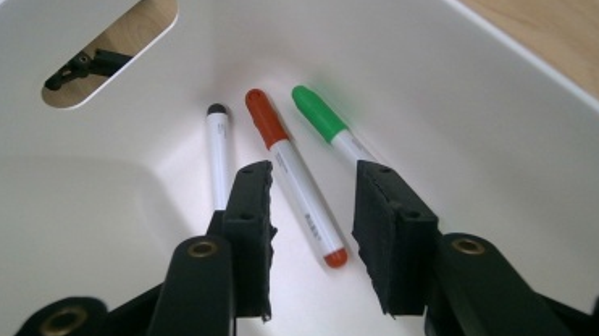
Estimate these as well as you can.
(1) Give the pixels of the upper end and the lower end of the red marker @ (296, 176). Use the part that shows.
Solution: (251, 90) and (342, 265)
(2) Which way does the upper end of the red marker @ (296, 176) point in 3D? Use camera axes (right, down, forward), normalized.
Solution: [-0.45, -0.86, 0.25]
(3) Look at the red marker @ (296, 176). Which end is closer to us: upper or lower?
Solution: the lower end
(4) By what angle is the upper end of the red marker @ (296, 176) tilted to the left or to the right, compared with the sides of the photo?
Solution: 28° to the left
